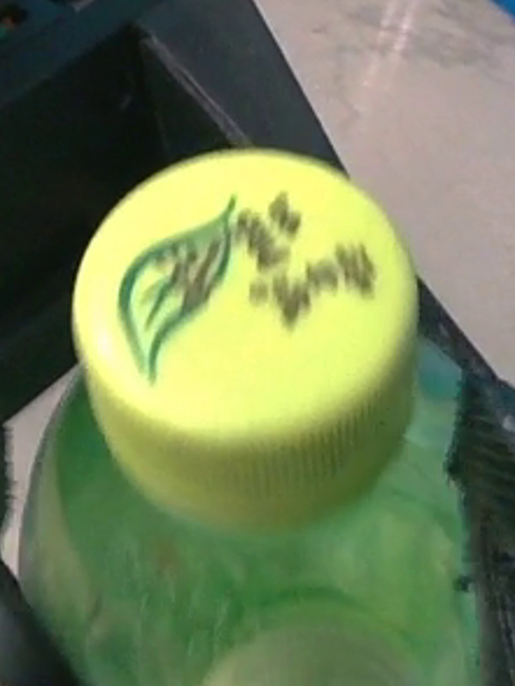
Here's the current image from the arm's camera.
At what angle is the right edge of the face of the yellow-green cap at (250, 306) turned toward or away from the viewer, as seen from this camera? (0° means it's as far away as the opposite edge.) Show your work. Normal (right, down, forward): x=-0.05, y=-0.47, z=-0.88
Result: toward the viewer by 4°
